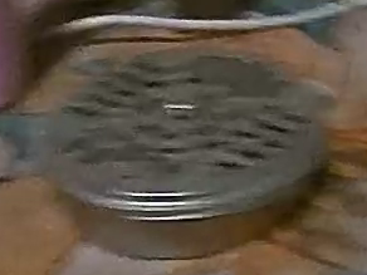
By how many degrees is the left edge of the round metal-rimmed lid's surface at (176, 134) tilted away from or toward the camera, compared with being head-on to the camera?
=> 3 degrees away
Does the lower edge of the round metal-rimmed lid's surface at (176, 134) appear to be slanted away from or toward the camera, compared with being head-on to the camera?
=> toward
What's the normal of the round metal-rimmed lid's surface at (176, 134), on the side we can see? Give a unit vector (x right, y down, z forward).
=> x=-0.03, y=-0.80, z=-0.60
